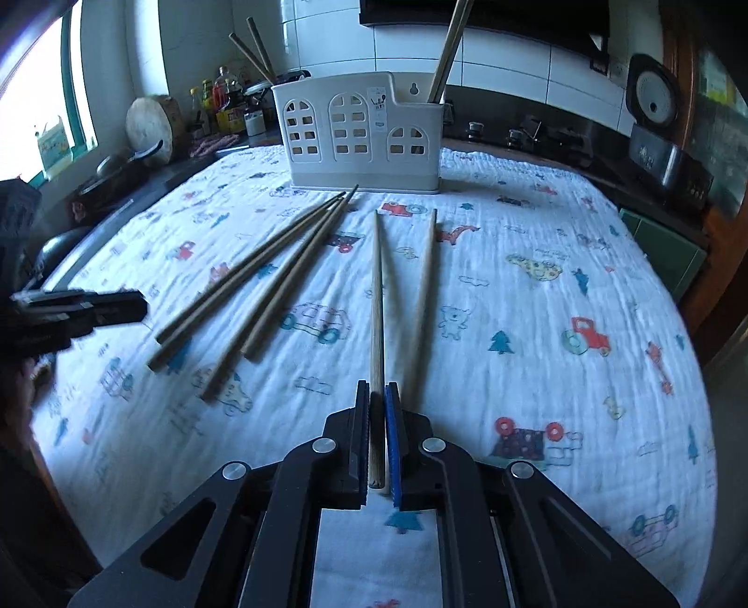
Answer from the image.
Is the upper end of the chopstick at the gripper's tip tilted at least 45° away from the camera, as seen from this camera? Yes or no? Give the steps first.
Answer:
Ends: upper (376, 211); lower (378, 488)
Axis, lower to upper (right, down, forward): [0.00, -0.65, 0.76]
Result: yes
